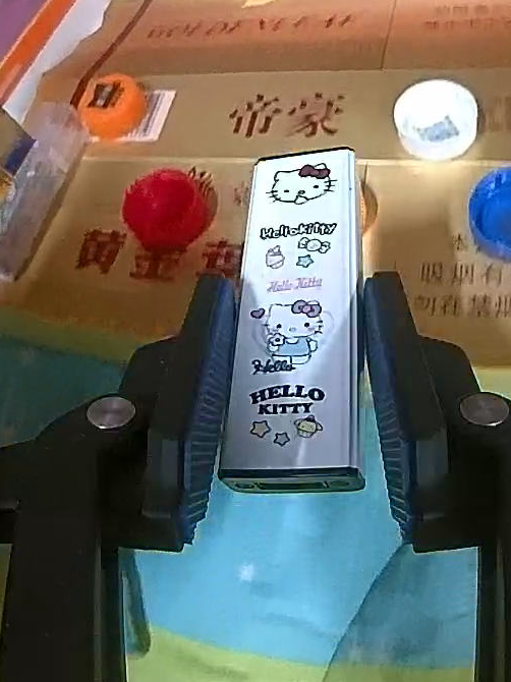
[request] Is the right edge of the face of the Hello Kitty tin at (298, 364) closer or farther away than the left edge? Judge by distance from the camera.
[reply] closer
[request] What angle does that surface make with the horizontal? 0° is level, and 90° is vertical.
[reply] 7 degrees
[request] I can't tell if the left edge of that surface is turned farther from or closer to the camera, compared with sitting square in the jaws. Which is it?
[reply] farther
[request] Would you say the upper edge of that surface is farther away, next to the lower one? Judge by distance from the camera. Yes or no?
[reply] yes
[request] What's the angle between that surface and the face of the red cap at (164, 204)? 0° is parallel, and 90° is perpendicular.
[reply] 13 degrees
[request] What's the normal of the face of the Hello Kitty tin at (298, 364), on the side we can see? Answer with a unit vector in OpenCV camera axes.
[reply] (-0.25, -0.32, -0.91)
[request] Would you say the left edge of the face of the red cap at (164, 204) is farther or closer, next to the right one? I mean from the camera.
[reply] farther
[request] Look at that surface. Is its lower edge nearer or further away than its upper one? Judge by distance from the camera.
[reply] nearer
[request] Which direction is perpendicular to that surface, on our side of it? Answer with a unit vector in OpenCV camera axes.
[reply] (-0.18, -0.12, -0.98)
